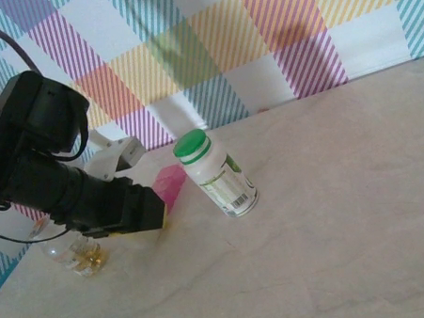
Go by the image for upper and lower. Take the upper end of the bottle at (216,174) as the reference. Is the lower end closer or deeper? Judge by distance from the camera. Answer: deeper
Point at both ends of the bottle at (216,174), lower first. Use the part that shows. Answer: (249,210) and (182,137)
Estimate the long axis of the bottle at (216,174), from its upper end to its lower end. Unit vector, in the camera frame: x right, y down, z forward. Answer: x=0.61, y=0.69, z=0.38
